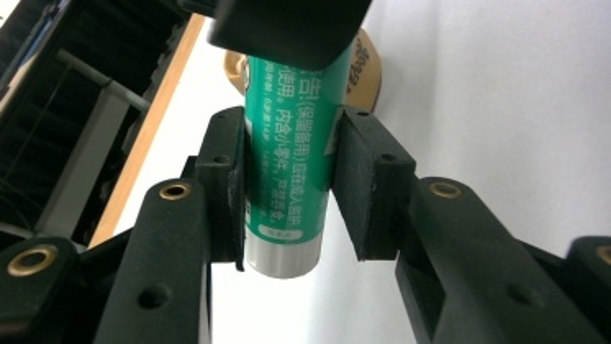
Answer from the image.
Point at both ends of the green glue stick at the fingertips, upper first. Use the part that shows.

301,46 and 277,277

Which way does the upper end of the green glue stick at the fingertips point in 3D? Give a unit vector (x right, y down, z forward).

(0.11, -0.88, -0.46)

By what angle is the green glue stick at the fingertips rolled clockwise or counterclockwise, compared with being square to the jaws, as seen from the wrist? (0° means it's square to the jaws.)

Clockwise by 3 degrees

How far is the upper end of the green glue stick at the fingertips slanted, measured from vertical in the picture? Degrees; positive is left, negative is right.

-6

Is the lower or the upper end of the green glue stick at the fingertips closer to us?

The upper end

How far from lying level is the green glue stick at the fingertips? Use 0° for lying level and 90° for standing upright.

39 degrees

